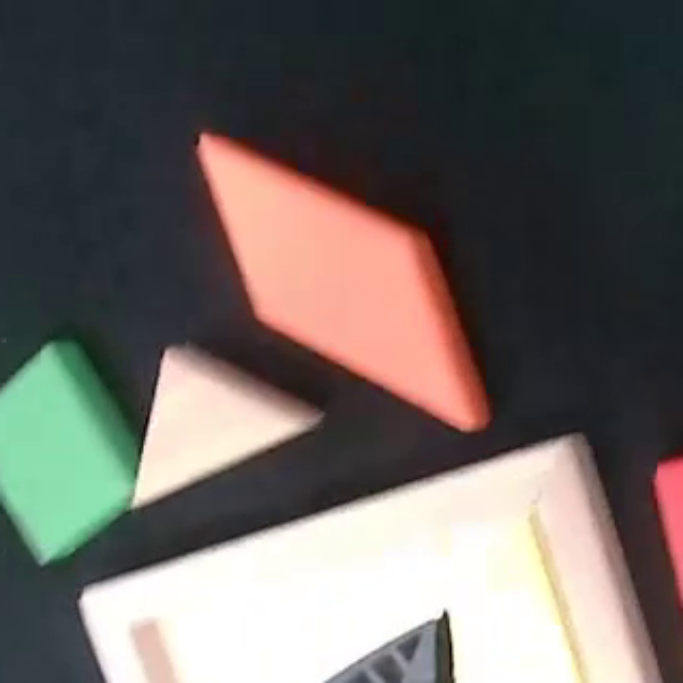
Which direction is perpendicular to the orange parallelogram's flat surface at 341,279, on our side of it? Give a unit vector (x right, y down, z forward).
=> [-0.52, 0.08, -0.85]
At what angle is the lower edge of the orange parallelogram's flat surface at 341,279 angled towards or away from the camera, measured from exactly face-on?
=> Away by 2°
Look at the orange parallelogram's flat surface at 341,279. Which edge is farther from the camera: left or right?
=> Left
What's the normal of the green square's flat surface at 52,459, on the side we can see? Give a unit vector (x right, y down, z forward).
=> [-0.51, 0.10, -0.86]
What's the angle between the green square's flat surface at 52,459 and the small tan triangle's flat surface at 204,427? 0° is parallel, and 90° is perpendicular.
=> 2°
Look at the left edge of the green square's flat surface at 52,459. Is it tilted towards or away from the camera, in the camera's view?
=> Away
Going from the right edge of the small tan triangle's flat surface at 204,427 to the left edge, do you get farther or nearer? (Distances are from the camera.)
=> Farther
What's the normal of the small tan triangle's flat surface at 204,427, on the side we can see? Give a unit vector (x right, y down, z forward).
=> [-0.51, 0.06, -0.86]
